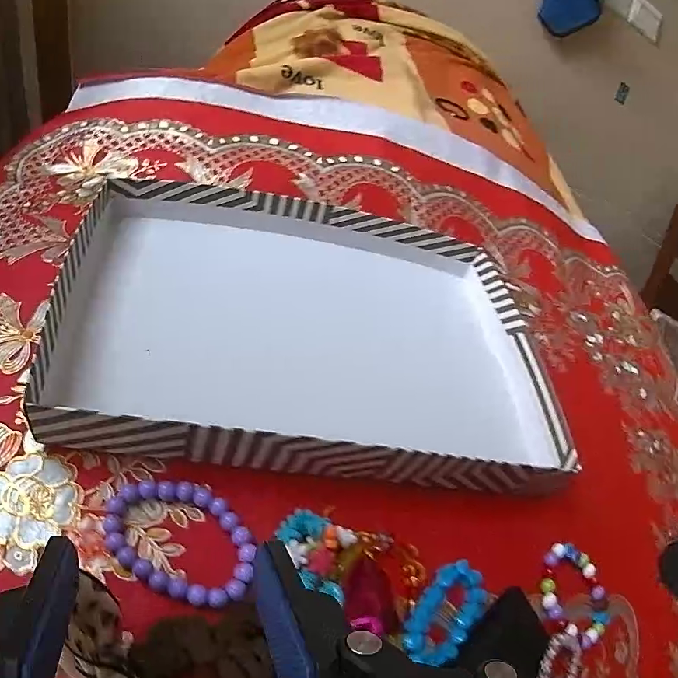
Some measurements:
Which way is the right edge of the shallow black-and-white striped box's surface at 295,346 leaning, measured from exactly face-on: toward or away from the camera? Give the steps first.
Normal (right, down, forward): x=0.33, y=-0.67, z=-0.66
Result: Away.
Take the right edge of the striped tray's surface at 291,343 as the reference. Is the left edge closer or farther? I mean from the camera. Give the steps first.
Normal (right, down, forward): x=0.33, y=-0.67, z=-0.66
Result: Closer.
